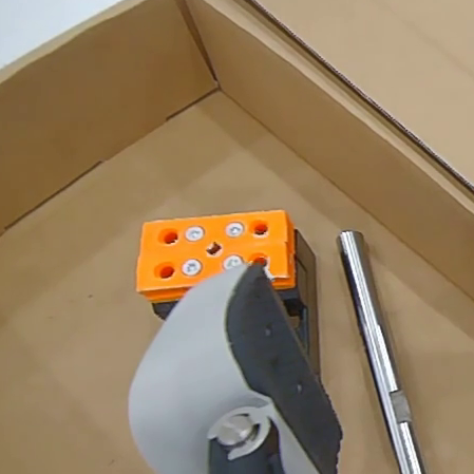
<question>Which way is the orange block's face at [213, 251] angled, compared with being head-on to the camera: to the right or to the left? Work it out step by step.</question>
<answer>Normal (right, down, forward): (-0.30, -0.45, -0.84)
Result: to the left</answer>
